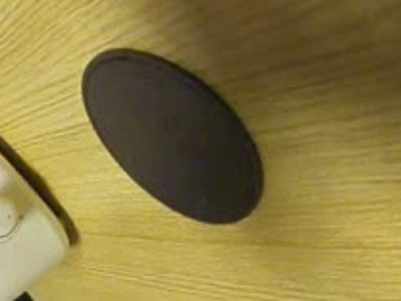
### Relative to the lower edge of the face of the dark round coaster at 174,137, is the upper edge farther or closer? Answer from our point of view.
Closer.

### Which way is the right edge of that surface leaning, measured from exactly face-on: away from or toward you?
Toward.

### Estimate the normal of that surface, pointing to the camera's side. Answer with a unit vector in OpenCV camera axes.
[-0.55, 0.59, -0.59]

